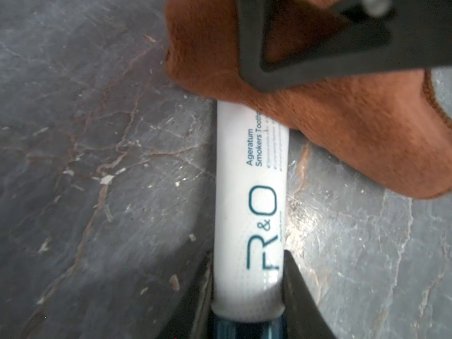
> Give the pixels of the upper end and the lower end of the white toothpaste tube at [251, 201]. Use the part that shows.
[259, 103] and [241, 322]
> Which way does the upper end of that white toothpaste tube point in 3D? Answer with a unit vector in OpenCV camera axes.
[0.13, -0.94, 0.32]
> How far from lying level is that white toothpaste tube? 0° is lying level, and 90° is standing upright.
8 degrees.
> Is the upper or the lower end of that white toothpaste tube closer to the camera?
The lower end.
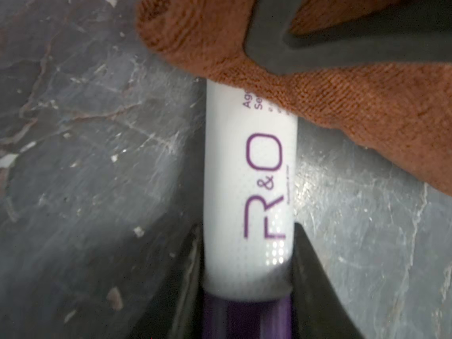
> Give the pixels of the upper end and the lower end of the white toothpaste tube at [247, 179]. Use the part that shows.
[244, 79] and [251, 302]
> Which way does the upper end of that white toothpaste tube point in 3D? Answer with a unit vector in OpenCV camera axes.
[-0.01, -0.99, 0.15]
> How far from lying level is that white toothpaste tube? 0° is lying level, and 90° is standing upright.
8 degrees.
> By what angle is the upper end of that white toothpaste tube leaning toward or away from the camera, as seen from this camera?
Away from the camera by 8 degrees.
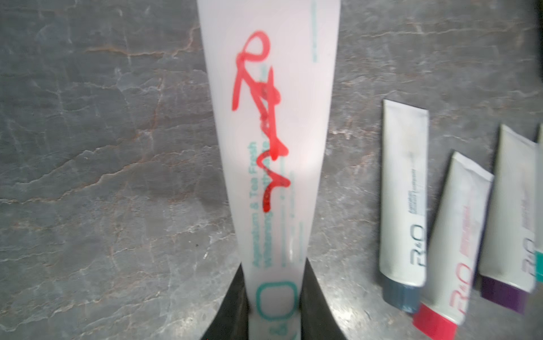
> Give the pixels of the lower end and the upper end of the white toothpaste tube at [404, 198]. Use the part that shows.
[400, 309] and [408, 96]
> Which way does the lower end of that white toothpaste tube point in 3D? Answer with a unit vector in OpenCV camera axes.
[-0.20, 0.95, -0.22]
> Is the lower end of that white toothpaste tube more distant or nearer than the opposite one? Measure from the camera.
Nearer.
